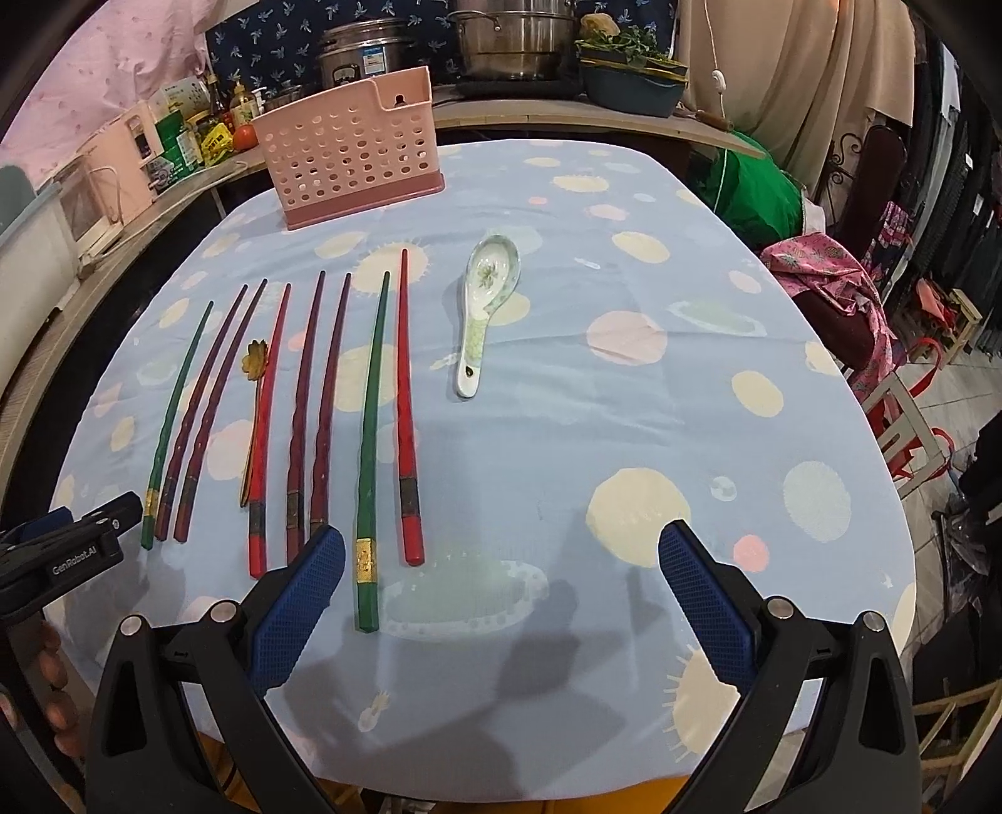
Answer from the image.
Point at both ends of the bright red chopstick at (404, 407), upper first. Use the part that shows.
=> (404, 248) and (416, 565)
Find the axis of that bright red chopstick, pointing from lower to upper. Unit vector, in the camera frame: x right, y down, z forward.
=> x=-0.18, y=-0.77, z=0.61
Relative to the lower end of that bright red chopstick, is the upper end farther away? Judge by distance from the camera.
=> Yes.
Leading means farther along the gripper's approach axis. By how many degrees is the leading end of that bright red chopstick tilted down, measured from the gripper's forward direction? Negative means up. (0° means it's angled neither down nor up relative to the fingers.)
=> -39
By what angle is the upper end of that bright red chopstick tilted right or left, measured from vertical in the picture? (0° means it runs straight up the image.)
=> 2 deg left.
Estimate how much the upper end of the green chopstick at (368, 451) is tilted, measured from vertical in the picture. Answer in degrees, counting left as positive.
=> -3
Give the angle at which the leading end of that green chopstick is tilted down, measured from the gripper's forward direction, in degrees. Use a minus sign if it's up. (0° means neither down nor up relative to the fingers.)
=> -39
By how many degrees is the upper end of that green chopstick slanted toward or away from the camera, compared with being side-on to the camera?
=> 41 deg away.
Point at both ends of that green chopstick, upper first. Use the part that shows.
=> (387, 272) and (369, 632)
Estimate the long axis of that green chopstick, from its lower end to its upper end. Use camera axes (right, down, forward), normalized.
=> x=-0.14, y=-0.78, z=0.61
